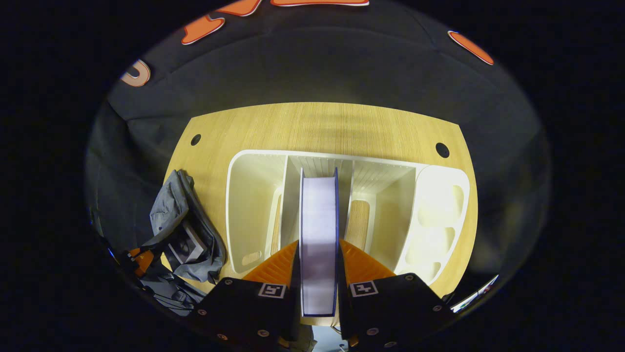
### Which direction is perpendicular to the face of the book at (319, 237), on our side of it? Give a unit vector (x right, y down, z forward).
(-0.03, -0.41, -0.91)

